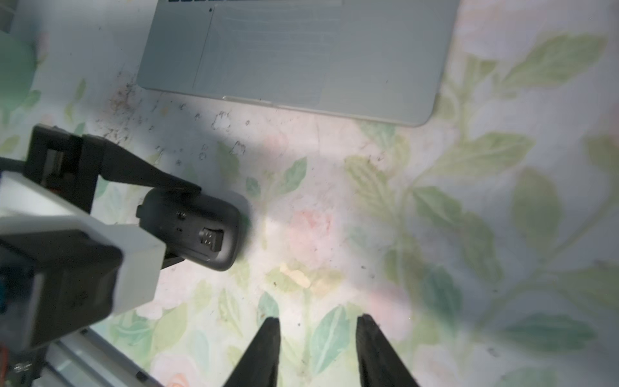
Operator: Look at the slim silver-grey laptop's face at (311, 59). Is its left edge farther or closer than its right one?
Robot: farther
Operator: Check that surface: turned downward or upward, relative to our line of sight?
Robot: up
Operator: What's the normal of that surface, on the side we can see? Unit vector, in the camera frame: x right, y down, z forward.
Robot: (-0.31, -0.10, -0.95)
